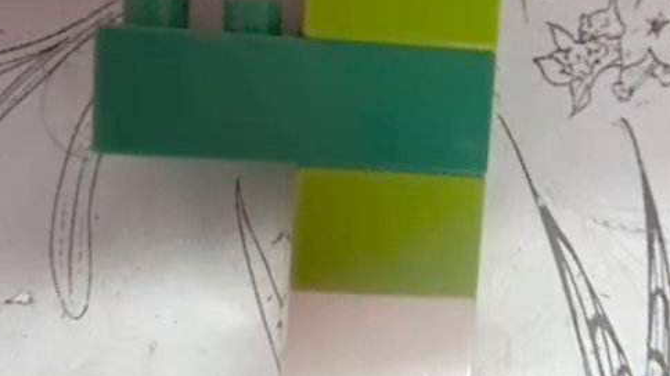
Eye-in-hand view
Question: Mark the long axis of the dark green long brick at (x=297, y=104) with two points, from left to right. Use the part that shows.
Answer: (x=93, y=82) and (x=490, y=125)

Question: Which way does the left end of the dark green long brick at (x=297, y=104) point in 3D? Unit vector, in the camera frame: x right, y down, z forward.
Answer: x=-0.99, y=-0.09, z=-0.11

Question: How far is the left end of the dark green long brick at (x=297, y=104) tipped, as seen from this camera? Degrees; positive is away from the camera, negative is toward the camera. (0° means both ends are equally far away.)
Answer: -3

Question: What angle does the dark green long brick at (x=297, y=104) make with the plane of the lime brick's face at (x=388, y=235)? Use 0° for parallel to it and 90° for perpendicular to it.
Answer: 2 deg.

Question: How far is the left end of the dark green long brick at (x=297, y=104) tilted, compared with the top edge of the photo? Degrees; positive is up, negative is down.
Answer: 6

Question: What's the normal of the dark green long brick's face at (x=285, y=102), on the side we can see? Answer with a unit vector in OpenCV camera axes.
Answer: x=0.09, y=0.18, z=-0.98

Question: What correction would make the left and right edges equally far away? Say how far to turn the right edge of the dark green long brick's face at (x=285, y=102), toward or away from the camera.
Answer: Turn it toward the camera by 2 deg.

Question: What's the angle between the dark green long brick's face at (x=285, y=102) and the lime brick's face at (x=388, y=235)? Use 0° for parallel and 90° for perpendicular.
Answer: 2 deg.

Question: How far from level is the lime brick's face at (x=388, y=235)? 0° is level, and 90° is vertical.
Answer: 1 deg.

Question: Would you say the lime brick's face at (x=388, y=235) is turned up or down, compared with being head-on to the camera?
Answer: Down.

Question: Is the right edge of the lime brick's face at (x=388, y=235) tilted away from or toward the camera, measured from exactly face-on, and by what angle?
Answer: Away from the camera by 7 deg.

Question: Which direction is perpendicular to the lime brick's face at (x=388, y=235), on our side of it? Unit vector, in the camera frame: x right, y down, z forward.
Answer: x=0.06, y=0.16, z=-0.99

